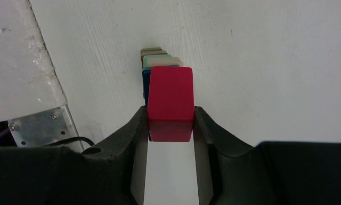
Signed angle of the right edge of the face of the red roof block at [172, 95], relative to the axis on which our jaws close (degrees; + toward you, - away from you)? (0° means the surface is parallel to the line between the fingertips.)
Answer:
-3
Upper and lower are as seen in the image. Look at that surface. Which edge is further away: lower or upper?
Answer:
the upper edge
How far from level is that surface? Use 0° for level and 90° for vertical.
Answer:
43°
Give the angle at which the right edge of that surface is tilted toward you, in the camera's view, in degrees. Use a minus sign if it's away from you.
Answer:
-3
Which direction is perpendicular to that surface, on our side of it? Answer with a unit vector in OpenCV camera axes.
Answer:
x=0.03, y=-0.40, z=-0.91
